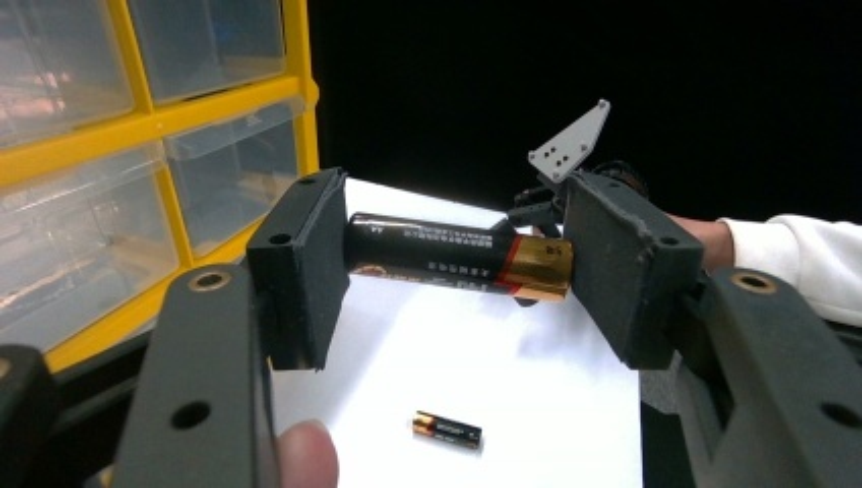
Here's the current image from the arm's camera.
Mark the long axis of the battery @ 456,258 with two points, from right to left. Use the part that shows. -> 571,275 and 345,241
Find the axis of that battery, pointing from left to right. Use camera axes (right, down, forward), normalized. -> (0.99, 0.15, -0.05)
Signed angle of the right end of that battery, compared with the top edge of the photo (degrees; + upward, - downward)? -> -9
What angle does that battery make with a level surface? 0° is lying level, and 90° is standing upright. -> 1 degree.
